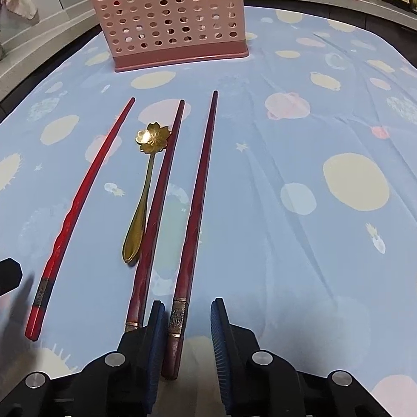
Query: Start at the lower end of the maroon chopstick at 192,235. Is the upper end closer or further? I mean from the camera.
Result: Further.
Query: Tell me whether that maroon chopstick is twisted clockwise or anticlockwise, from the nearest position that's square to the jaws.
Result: Clockwise.
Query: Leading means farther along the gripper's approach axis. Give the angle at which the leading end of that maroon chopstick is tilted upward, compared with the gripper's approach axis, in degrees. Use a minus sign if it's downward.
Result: 47
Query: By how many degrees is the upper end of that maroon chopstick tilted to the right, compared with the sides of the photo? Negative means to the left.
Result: 9
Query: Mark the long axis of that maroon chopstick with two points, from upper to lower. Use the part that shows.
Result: 216,91 and 168,379
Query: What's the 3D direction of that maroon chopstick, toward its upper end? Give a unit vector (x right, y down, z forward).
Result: [0.11, -0.80, 0.59]
